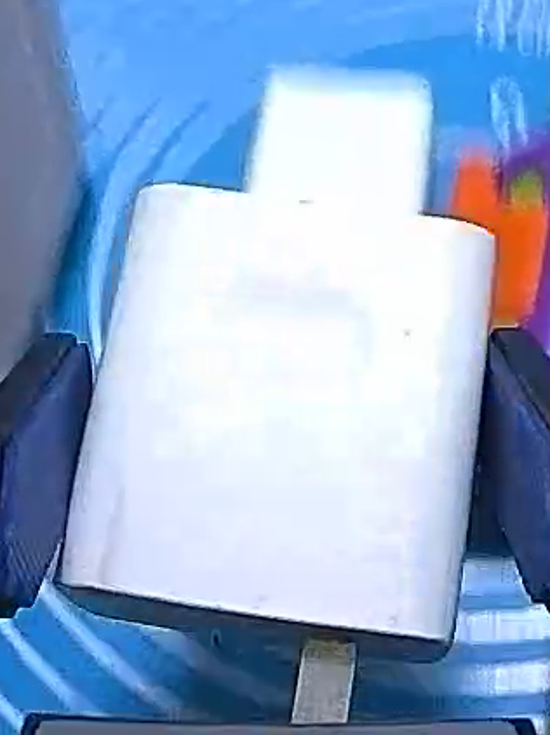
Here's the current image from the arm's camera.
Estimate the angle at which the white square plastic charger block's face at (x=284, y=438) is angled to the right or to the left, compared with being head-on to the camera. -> Left by 3 degrees.
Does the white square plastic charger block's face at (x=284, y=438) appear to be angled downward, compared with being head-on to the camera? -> No.
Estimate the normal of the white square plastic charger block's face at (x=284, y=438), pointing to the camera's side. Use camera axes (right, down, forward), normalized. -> x=-0.05, y=-0.34, z=-0.94
